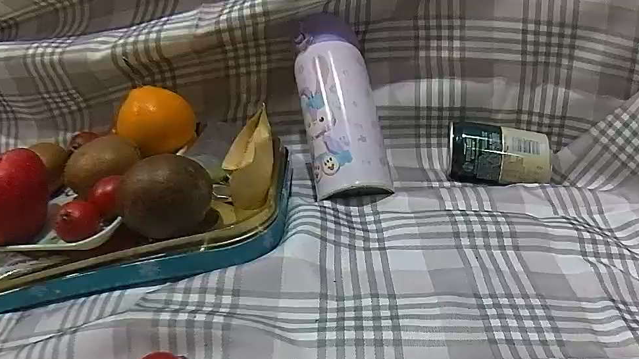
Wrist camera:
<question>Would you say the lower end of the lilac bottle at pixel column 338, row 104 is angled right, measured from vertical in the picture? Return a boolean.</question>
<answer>True</answer>
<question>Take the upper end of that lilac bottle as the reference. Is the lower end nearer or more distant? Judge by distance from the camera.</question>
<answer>Nearer.</answer>
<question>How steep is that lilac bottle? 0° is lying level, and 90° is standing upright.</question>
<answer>41 degrees.</answer>
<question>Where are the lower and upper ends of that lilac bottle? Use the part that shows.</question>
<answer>column 358, row 196 and column 316, row 14</answer>
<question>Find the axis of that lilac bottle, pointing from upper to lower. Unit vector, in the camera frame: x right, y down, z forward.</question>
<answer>[0.15, 0.91, -0.39]</answer>
